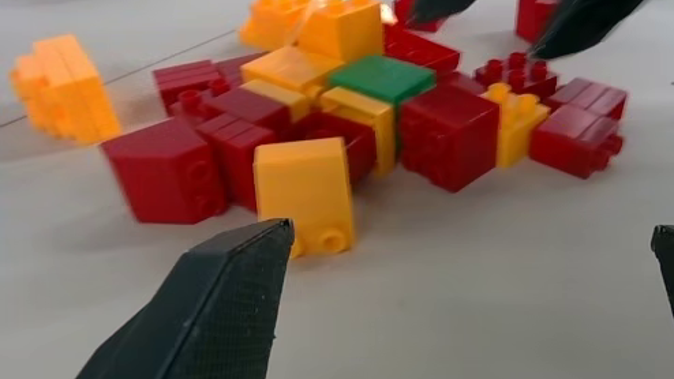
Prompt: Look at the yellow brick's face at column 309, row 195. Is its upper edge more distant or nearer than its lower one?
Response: Nearer.

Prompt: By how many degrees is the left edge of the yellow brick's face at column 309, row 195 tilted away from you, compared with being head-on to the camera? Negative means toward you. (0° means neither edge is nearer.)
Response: -1

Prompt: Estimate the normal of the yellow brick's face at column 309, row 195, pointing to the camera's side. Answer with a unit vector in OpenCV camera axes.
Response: [0.06, 0.36, -0.93]

